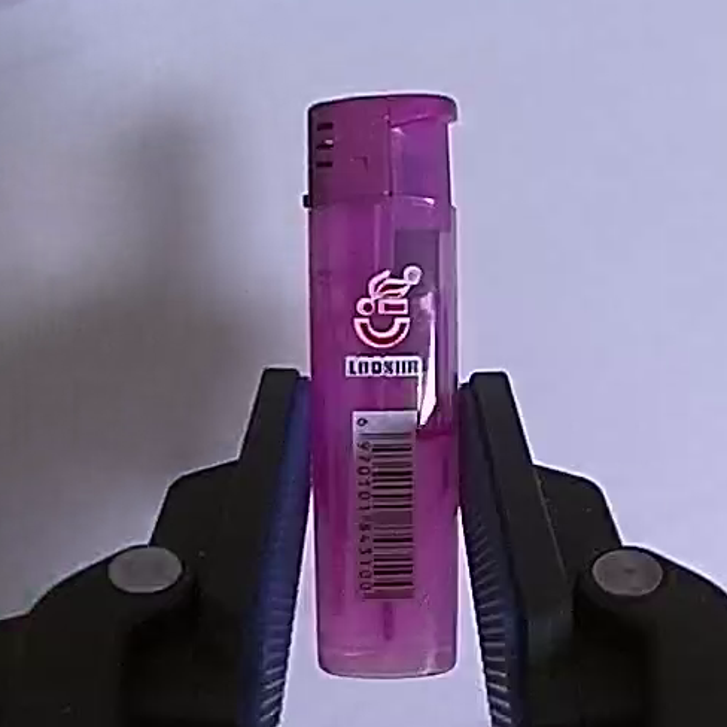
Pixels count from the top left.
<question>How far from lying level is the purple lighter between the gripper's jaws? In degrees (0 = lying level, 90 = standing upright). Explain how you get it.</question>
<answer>Ends: upper column 371, row 93; lower column 387, row 681
Axis, lower to upper (right, down, forward): (-0.03, -1.00, -0.02)
Up: (-0.05, -0.16, -0.99)
Result: 10 degrees</answer>
